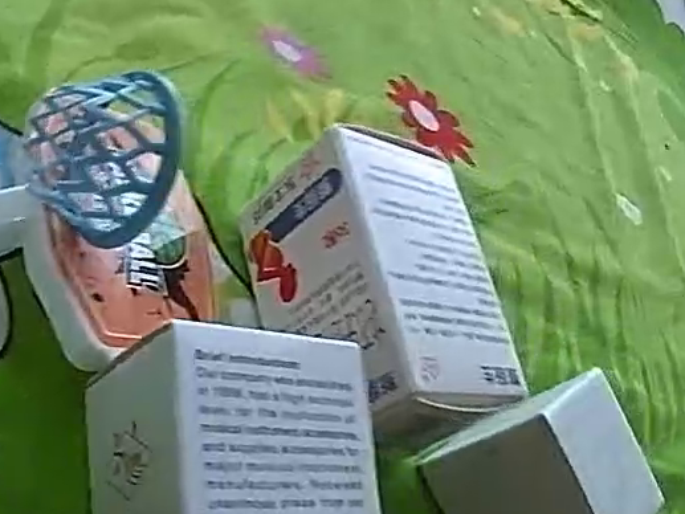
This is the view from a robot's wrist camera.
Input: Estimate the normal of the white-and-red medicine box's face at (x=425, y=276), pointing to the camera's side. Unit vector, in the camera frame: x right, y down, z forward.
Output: [0.62, -0.49, -0.61]
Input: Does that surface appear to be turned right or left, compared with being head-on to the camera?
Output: right
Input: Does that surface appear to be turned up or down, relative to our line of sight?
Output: up
